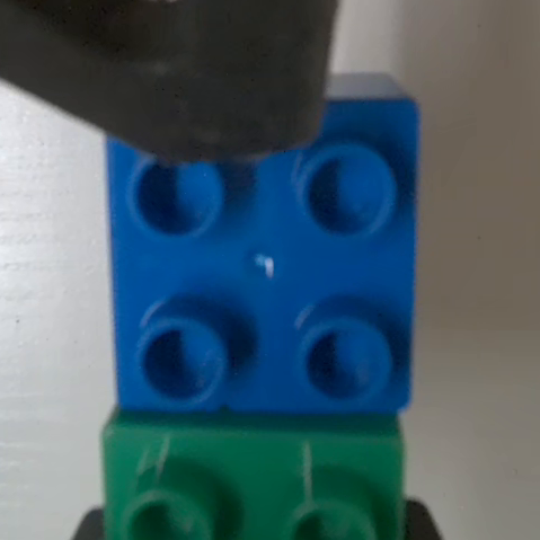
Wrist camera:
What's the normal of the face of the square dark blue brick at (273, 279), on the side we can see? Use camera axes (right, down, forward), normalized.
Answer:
[0.01, 0.26, -0.96]
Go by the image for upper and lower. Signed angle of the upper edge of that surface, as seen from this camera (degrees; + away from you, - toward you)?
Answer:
-16
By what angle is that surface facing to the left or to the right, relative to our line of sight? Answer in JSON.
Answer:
{"direction": "right", "degrees": 1}
